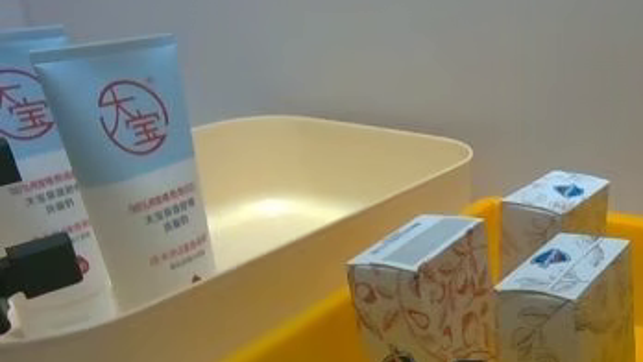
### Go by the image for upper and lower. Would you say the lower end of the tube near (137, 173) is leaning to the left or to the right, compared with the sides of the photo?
right

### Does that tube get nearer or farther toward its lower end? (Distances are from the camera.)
farther

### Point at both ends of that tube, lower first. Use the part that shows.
(170, 299) and (102, 40)

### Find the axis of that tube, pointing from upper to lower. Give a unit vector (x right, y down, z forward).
(0.13, 0.95, 0.29)

